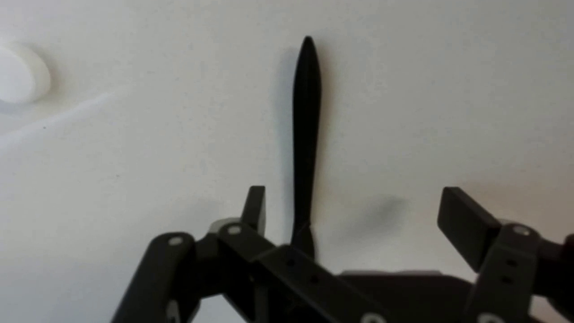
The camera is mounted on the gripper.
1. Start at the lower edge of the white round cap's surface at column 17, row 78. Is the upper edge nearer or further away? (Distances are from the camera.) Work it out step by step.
Normal (right, down, forward): (-0.04, 0.33, -0.94)
Result: nearer
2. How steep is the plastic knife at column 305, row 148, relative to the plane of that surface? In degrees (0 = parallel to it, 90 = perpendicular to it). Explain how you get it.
Ends: upper column 309, row 36; lower column 300, row 258
Axis, lower to upper (right, down, forward): (0.01, -0.90, -0.44)
Other normal: (-0.04, 0.33, -0.94)
Result: 7 degrees
